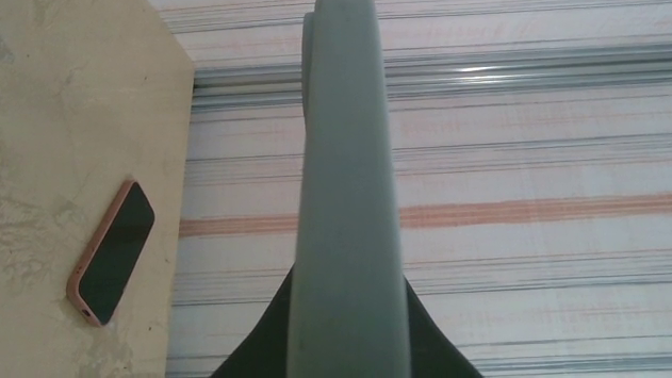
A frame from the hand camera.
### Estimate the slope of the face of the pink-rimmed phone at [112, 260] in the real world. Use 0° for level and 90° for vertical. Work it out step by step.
Normal (right, down, forward): x=0.99, y=-0.07, z=-0.08
Up: x=1.00, y=-0.05, z=-0.05
Result: 2 deg

